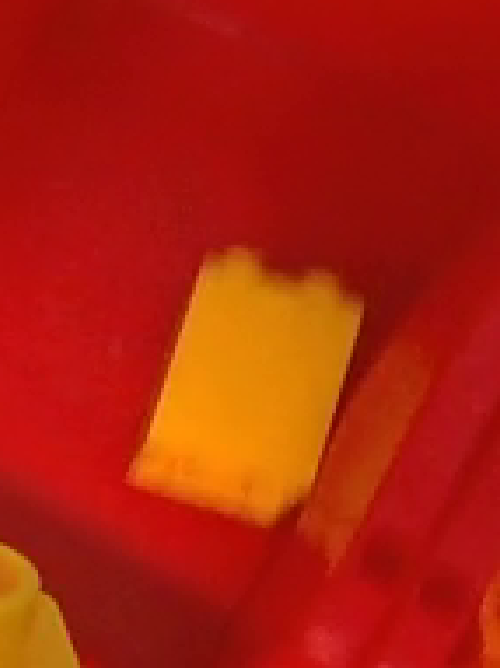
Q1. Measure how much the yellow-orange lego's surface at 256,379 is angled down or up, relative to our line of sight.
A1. 16 deg up

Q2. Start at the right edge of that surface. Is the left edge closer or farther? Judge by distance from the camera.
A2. Closer

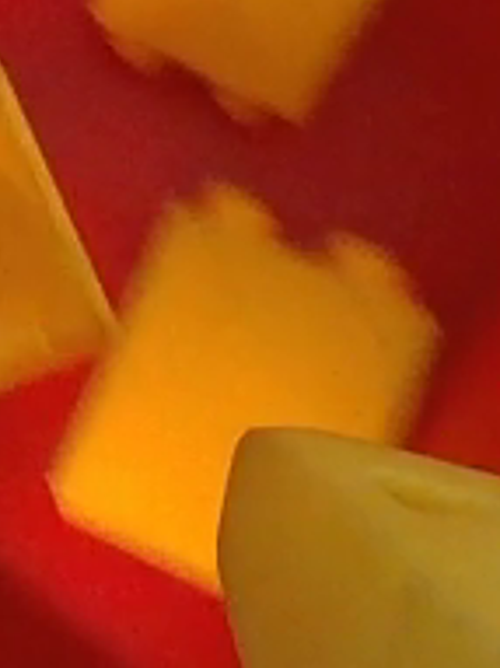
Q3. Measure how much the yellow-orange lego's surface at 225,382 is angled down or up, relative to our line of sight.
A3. 1 deg up

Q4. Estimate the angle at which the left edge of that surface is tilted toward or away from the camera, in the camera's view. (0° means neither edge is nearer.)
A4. 6 deg toward the camera

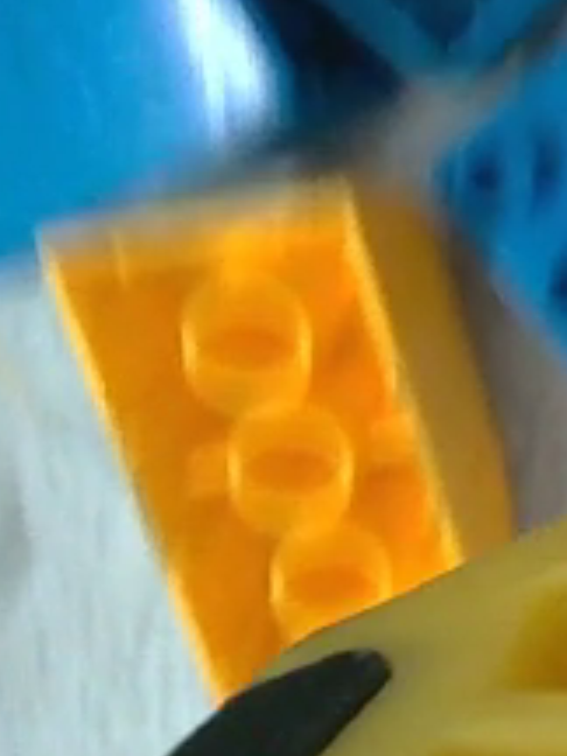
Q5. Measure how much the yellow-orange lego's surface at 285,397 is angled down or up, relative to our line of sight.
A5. 30 deg down

